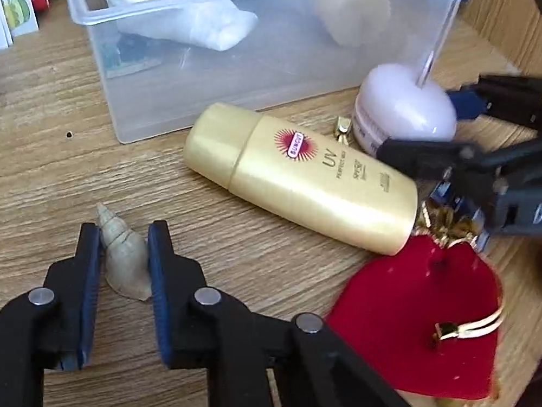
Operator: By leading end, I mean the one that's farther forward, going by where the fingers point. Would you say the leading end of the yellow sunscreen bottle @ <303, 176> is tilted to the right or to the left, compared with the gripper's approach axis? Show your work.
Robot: Ends: left <190, 128>; right <413, 227>
Axis, right to left (right, down, forward): (-0.91, -0.41, 0.04)
Fingers: (-0.40, -0.41, 0.82)
Result: to the left
